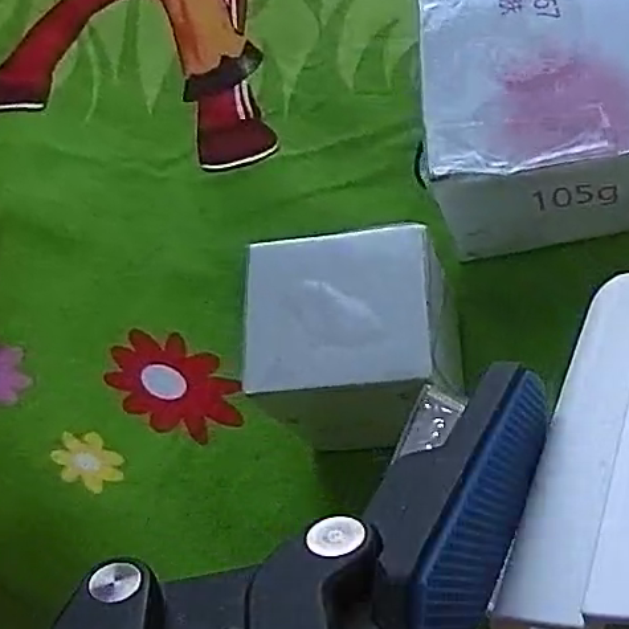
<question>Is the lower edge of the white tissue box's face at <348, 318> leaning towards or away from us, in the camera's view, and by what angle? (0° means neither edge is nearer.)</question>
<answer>towards by 24°</answer>
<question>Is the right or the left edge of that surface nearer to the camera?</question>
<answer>right</answer>
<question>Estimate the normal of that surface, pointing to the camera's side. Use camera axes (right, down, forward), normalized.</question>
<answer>[-0.32, -0.39, -0.86]</answer>
